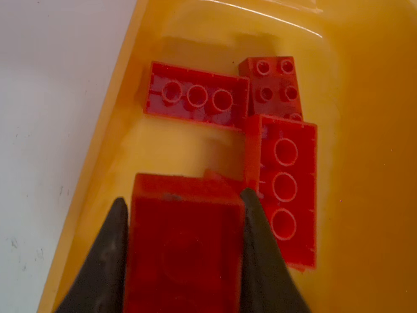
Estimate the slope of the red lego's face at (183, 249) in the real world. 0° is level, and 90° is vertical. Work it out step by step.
Normal (right, down, forward): [0.16, 0.21, -0.96]
Up: [0.20, 0.05, -0.98]
Result: 9 degrees
